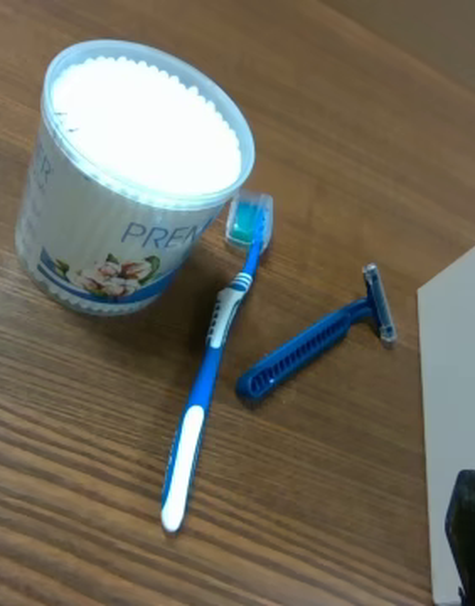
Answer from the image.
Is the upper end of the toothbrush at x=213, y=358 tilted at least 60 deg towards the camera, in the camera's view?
no
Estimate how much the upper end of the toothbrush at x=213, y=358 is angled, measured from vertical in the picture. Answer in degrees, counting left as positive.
-17
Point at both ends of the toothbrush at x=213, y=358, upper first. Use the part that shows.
x=264, y=195 and x=159, y=529
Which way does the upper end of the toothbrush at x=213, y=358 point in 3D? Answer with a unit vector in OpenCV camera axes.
[0.22, -0.73, 0.64]
